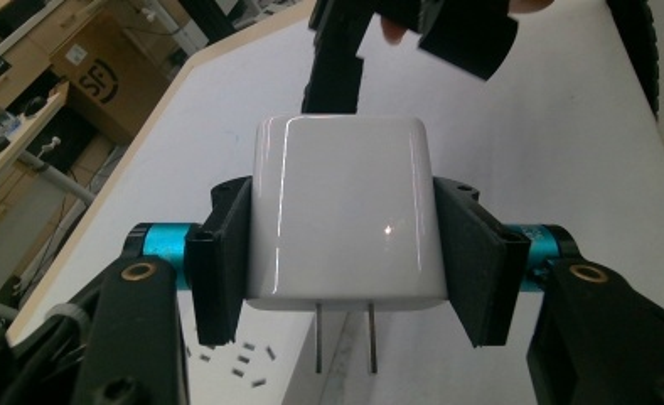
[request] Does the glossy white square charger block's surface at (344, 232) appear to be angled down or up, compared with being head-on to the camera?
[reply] Up
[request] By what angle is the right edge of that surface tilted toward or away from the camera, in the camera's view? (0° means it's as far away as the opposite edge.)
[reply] 6 degrees away
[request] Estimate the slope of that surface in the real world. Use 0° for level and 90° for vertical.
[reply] 35 degrees
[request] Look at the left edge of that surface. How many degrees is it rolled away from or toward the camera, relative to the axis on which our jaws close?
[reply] 1 degree toward
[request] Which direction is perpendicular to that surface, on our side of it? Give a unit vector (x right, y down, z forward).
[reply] [0.07, -0.36, -0.93]
